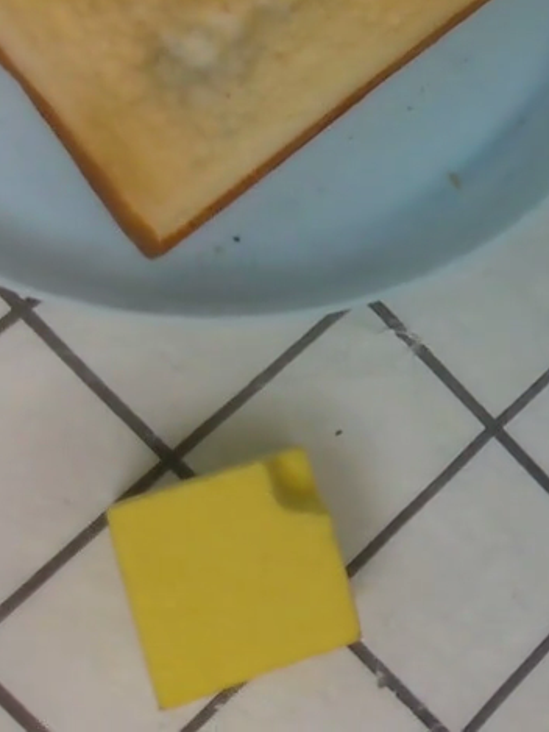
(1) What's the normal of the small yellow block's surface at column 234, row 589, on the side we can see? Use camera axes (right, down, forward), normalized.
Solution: [0.02, -0.08, -1.00]
